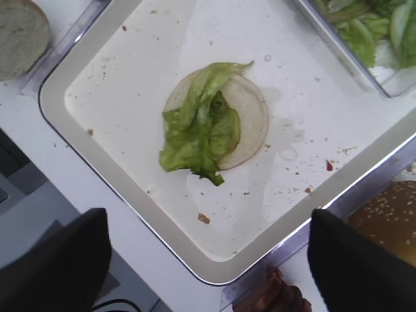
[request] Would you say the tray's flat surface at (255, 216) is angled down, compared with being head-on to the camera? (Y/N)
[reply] Y
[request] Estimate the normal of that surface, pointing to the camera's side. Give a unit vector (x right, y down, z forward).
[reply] x=-0.15, y=0.19, z=-0.97
